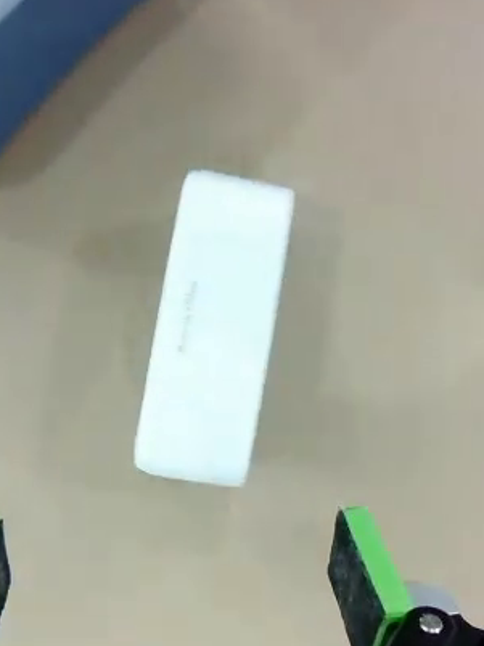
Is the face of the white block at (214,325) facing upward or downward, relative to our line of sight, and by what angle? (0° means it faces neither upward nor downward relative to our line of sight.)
8 degrees upward
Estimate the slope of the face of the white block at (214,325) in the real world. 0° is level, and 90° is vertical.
2 degrees
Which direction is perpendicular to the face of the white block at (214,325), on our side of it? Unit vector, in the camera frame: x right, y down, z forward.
(0.01, -0.14, -0.99)
